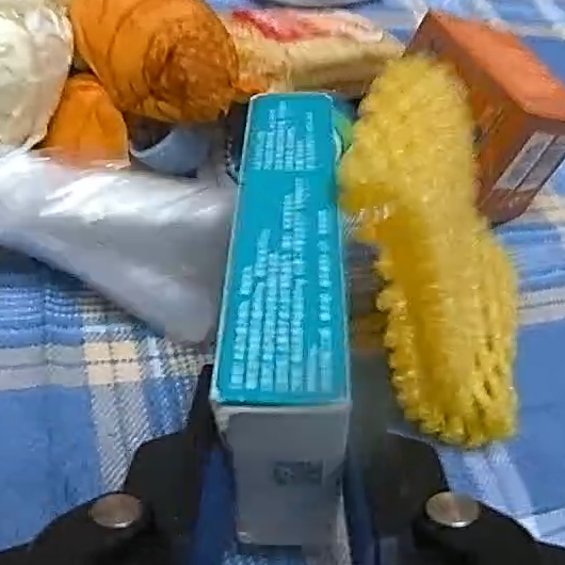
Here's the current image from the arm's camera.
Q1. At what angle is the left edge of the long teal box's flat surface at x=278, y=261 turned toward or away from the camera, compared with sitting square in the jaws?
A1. Away by 1 degree.

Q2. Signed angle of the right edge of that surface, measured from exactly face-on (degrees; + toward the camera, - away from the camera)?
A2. 2

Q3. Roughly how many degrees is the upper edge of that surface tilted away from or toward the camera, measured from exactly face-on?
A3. Away by 43 degrees.

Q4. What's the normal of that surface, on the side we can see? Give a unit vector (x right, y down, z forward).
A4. (-0.02, -0.65, -0.76)

